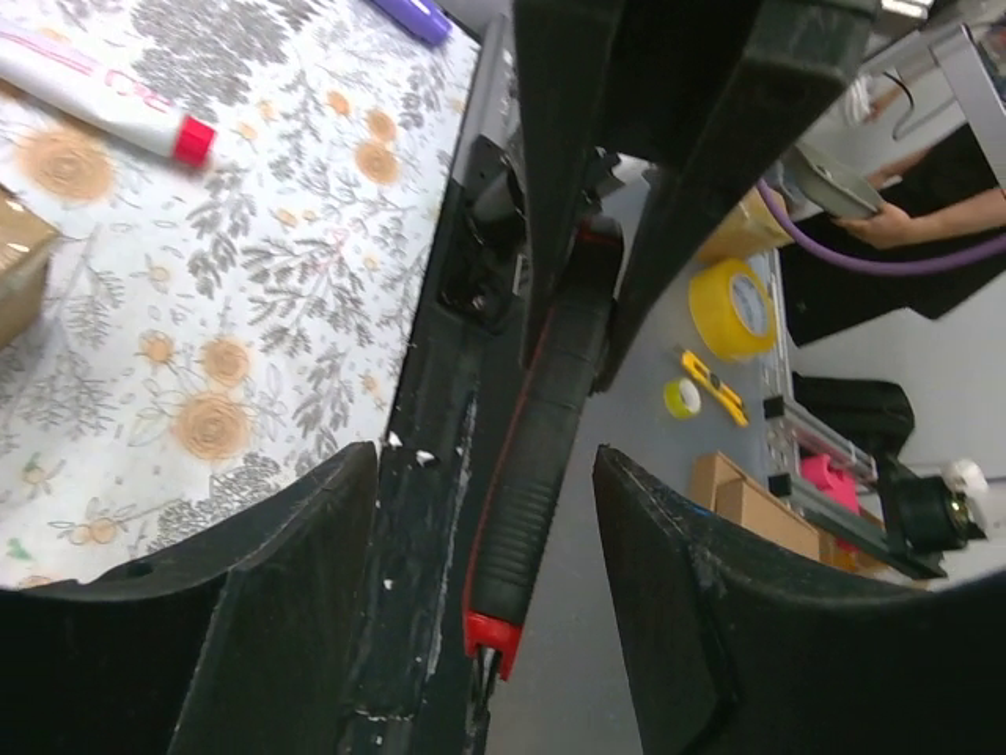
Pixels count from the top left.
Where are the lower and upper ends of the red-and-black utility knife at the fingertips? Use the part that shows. (x=456, y=747) and (x=602, y=216)
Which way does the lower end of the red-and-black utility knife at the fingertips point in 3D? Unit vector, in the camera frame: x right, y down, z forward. [-0.27, 0.83, -0.49]
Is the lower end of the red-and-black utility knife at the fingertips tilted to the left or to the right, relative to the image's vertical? to the left
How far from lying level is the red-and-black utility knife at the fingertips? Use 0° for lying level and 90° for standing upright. 4 degrees
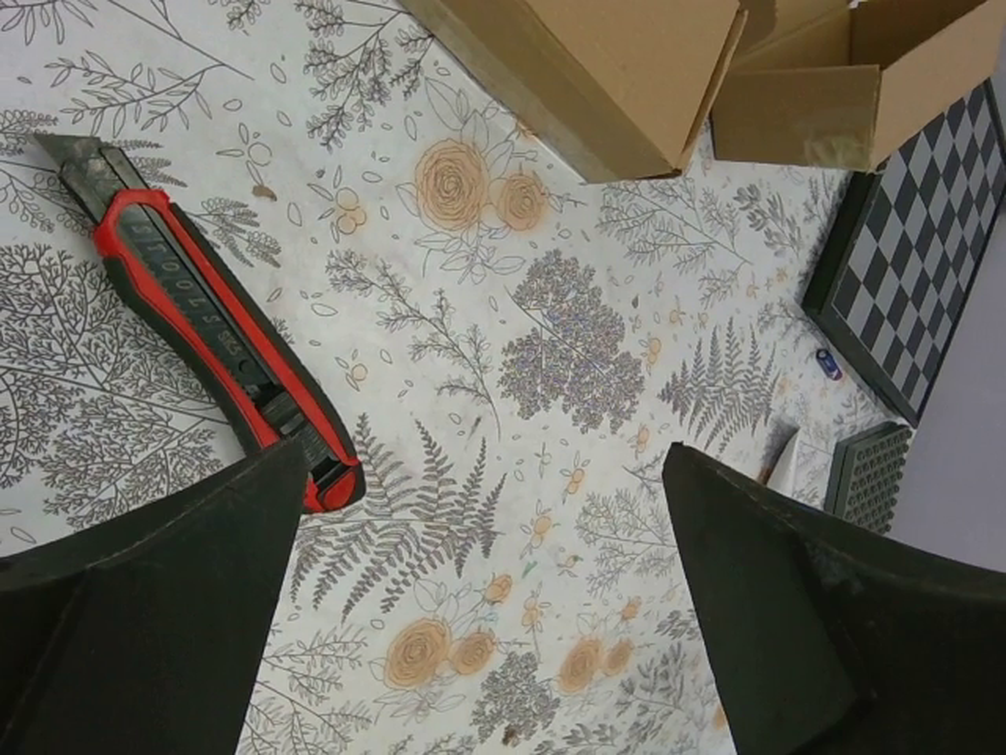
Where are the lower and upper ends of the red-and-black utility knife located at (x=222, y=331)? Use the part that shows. (x=359, y=498) and (x=55, y=126)
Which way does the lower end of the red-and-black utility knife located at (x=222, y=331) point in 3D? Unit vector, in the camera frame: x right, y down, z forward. [0.41, 0.75, 0.53]
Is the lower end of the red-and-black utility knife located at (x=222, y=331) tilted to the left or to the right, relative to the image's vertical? to the right
